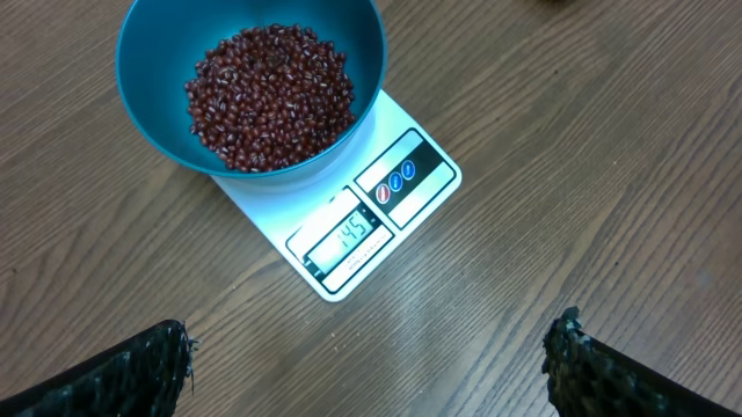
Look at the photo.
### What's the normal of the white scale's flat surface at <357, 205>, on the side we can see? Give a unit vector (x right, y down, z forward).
(0.08, -0.15, -0.99)

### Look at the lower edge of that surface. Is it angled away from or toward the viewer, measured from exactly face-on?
toward

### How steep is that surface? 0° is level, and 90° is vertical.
5 degrees

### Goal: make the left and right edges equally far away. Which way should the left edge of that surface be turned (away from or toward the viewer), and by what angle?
turn it away from the viewer by 3 degrees

